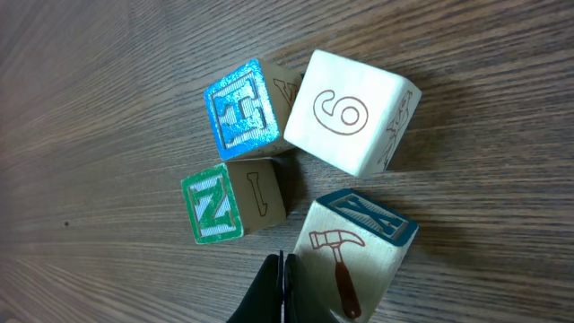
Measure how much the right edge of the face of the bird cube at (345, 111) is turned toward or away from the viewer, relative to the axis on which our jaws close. 33 degrees toward.
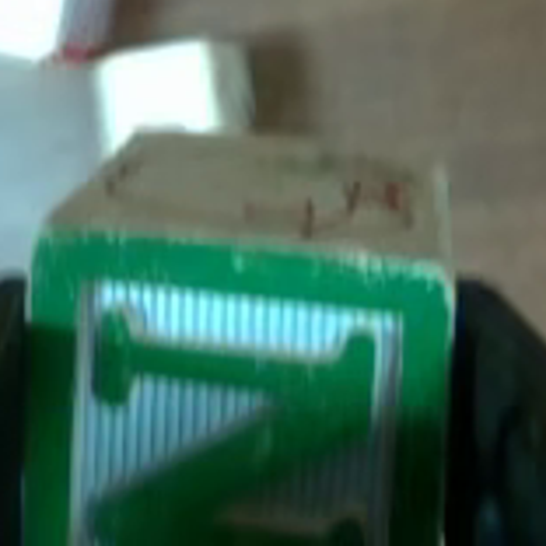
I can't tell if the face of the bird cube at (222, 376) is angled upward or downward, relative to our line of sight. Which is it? Down.
